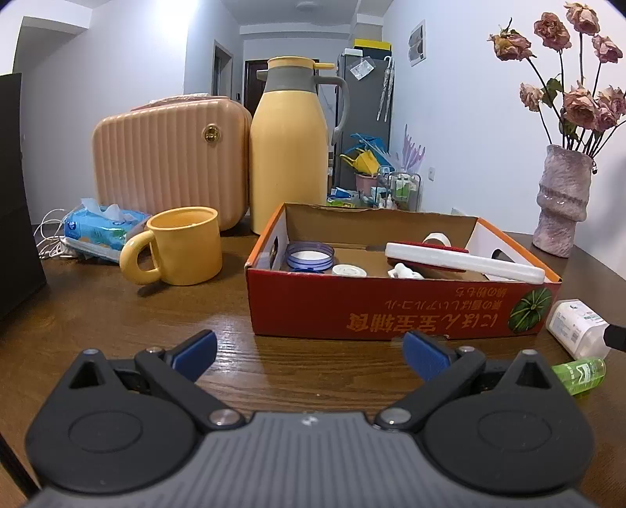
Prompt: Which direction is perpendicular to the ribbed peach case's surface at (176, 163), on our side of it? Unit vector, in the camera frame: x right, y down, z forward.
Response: (0.05, 0.40, -0.91)

